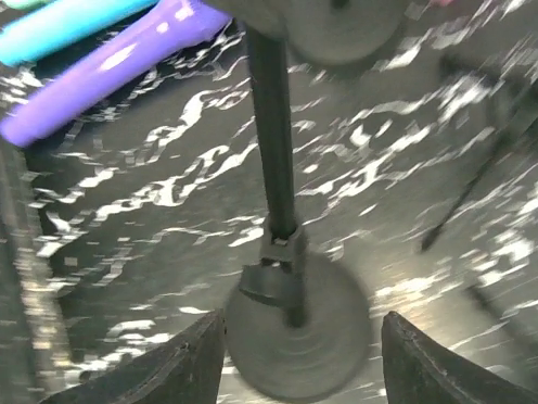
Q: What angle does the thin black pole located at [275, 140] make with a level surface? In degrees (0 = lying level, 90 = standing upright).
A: 64 deg
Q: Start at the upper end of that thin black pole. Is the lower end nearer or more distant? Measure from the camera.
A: More distant
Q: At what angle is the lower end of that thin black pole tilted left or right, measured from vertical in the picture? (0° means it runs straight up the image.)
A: 5 deg right
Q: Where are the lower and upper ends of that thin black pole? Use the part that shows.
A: [284, 239] and [265, 27]
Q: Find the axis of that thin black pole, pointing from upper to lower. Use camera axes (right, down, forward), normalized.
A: (0.08, 0.64, 0.76)
